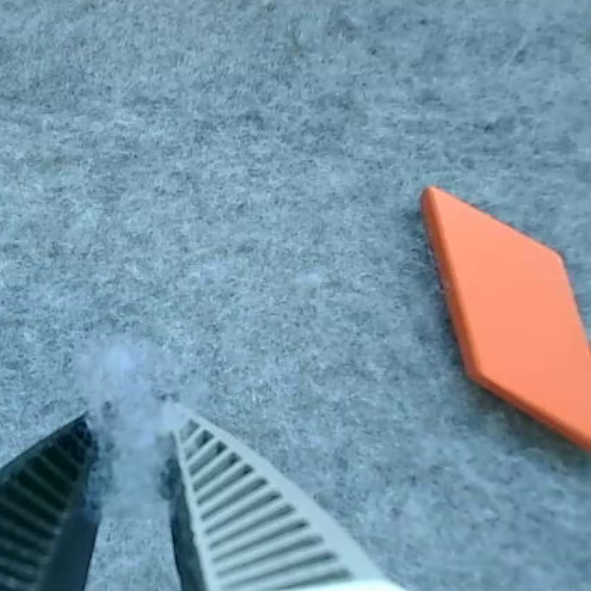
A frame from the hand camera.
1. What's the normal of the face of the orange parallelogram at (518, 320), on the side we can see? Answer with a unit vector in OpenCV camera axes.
[0.08, -0.24, -0.97]
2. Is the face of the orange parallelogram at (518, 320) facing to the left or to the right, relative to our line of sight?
Right
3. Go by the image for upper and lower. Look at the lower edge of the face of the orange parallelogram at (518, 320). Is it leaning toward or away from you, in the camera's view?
Toward
